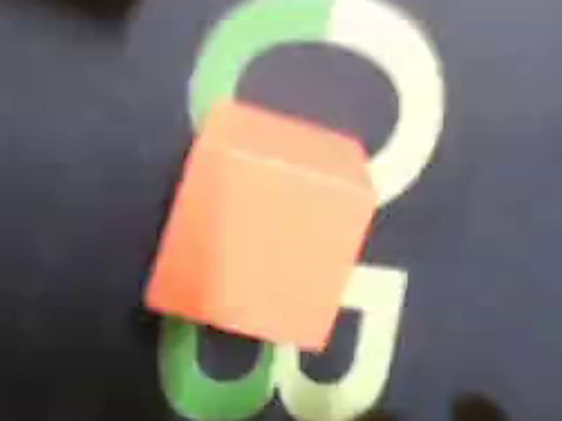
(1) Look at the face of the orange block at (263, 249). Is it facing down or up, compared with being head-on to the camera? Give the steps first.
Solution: Normal (right, down, forward): [0.00, 0.36, -0.93]
Result: Down
